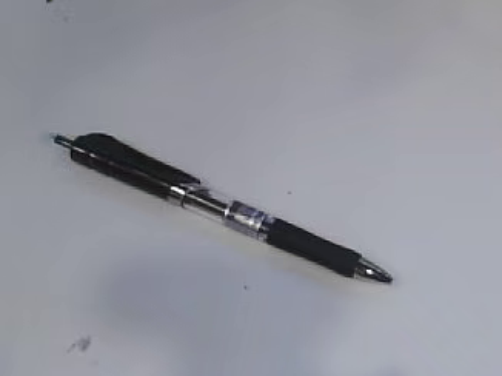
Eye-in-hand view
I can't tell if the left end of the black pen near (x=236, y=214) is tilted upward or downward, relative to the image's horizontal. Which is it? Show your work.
Ends: left (x=54, y=133); right (x=391, y=282)
Result: Upward.

